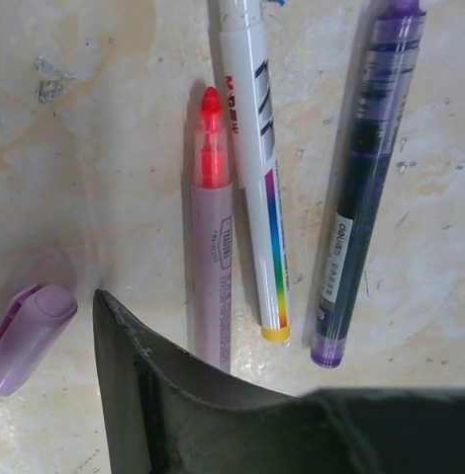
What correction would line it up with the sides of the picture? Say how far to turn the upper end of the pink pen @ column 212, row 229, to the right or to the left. turn it right by 1°
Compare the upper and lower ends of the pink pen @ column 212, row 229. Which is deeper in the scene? lower
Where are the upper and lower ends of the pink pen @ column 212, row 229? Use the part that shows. column 209, row 87 and column 214, row 370
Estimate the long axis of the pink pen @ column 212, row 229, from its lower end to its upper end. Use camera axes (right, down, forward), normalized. (0.00, -0.87, -0.49)
